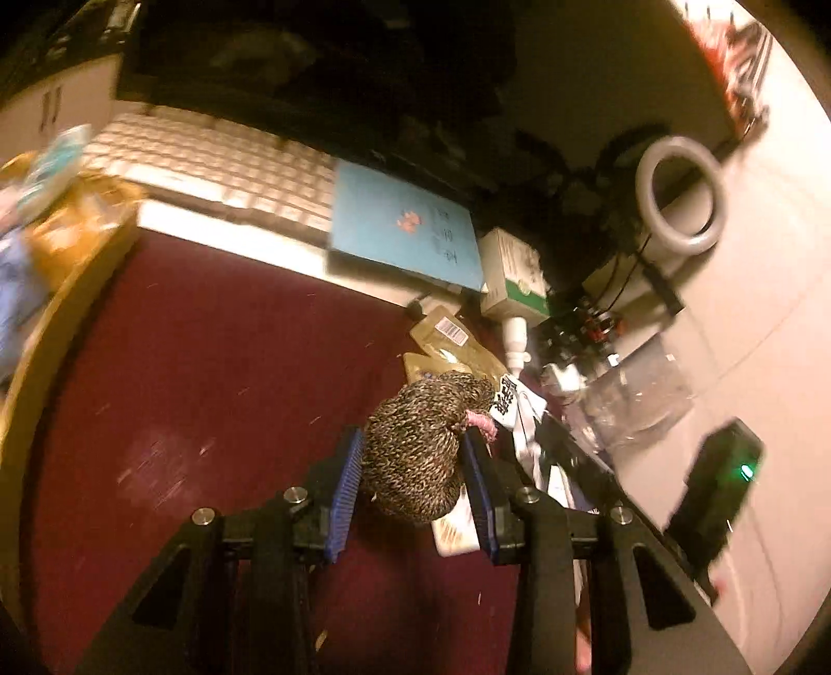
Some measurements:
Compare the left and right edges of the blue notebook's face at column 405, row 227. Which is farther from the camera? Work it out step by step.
Normal (right, down, forward): x=0.52, y=-0.33, z=-0.79
Result: the right edge
